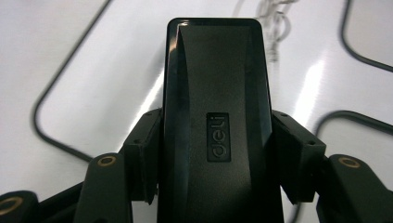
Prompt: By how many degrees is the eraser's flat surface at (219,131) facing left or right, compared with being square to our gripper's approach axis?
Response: Right by 1°.

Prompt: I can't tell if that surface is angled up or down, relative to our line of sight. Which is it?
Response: Up.

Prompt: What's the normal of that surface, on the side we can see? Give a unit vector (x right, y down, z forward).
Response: x=0.02, y=-0.30, z=-0.96

